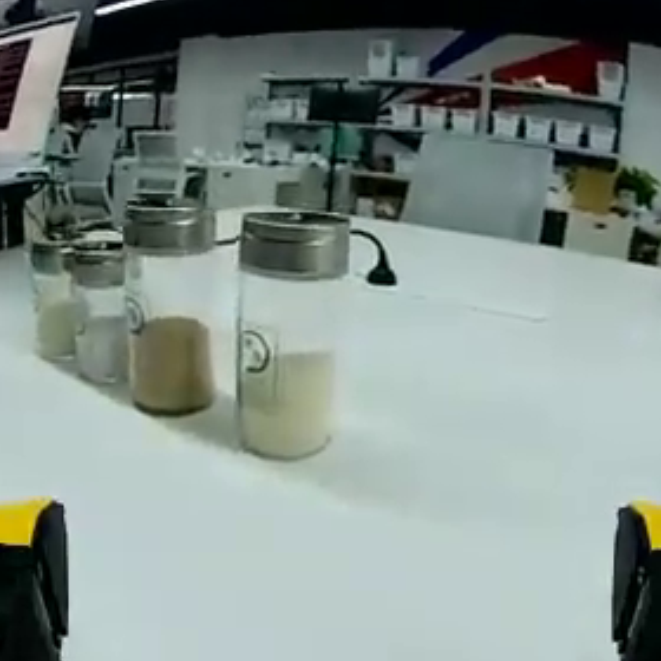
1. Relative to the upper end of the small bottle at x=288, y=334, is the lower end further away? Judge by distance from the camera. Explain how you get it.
Ends: lower x=280, y=458; upper x=298, y=211
Axis, upper to lower (right, down, forward): x=-0.09, y=0.96, z=0.27
Result: yes
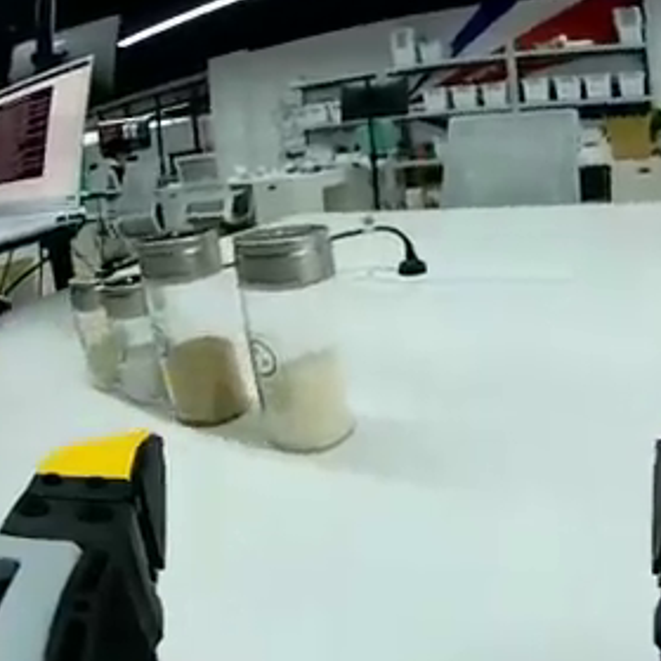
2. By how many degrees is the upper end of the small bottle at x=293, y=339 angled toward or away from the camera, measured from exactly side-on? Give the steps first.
Ends: upper x=282, y=226; lower x=309, y=451
Axis, lower to upper (right, down, forward): x=-0.09, y=-0.96, z=-0.26
Result: toward by 17°
